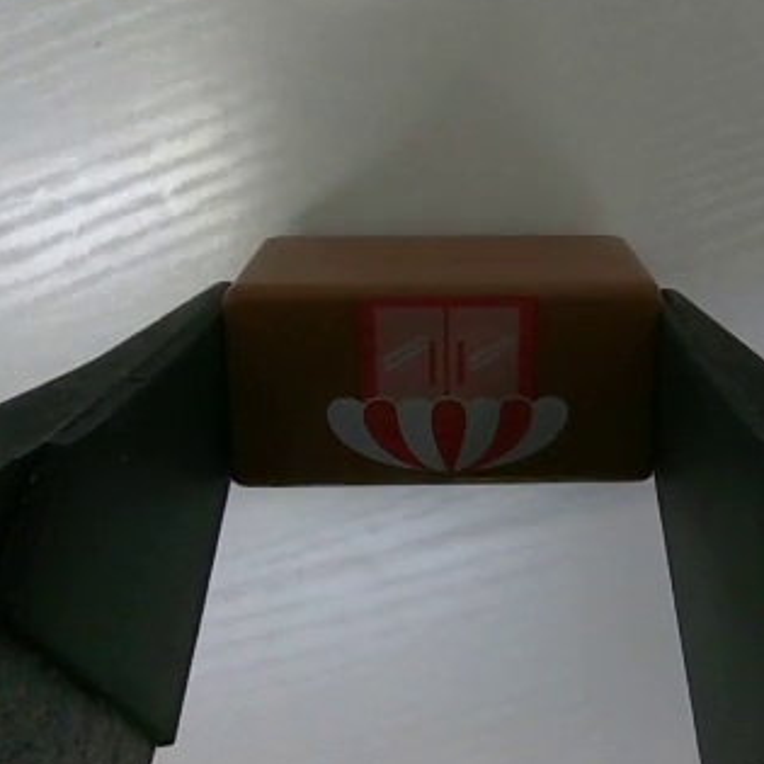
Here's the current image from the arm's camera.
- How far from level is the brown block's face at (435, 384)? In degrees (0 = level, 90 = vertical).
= 0 degrees.
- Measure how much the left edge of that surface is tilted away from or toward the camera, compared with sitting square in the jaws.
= Toward the camera by 2 degrees.
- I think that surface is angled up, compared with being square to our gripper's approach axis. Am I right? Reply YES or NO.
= YES
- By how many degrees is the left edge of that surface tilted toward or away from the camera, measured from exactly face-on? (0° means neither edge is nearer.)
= Away from the camera by 1 degree.
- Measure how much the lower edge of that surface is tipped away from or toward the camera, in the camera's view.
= Away from the camera by 23 degrees.
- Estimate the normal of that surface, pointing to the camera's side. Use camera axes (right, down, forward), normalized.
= x=-0.07, y=0.38, z=-0.92
